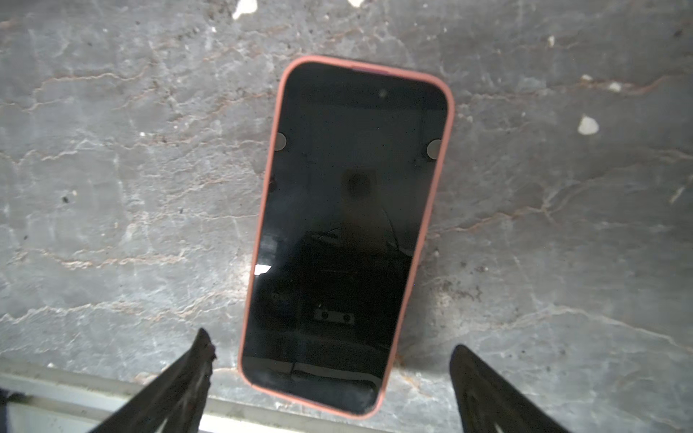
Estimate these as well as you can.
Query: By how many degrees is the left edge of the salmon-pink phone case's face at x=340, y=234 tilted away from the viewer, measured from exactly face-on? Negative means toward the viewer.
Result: 5
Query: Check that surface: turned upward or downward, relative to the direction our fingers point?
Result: Up.
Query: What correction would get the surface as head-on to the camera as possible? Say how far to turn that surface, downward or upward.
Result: Turn it 11 degrees up.
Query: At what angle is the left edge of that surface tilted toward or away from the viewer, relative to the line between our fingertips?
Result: 8 degrees away.
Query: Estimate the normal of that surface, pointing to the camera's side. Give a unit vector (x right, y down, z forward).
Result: x=-0.06, y=0.12, z=-0.99
